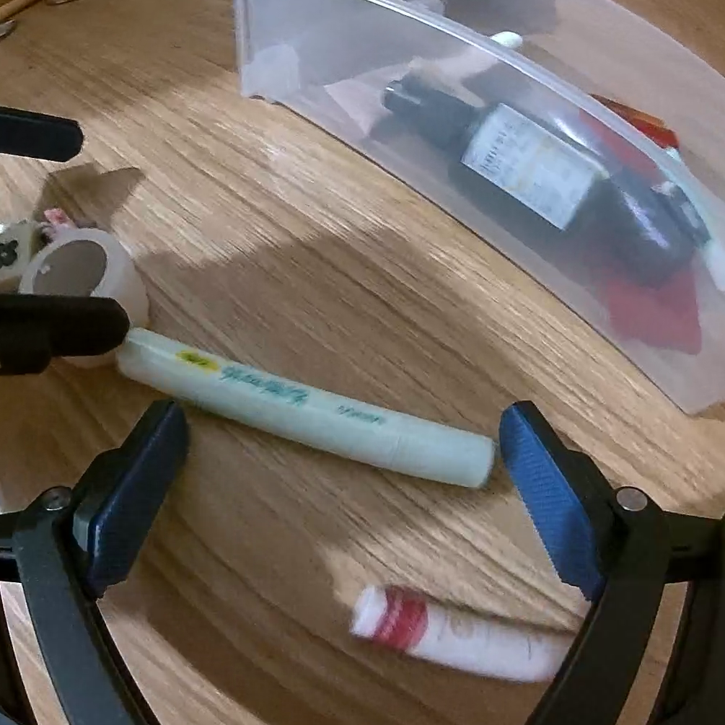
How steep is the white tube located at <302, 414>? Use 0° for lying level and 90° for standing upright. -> 2 degrees.
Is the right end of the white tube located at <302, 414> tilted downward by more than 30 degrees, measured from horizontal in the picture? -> No.
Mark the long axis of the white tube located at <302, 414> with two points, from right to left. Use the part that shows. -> <491, 466> and <119, 346>
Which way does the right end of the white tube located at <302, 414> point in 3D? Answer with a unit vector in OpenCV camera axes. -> [0.96, 0.28, -0.02]
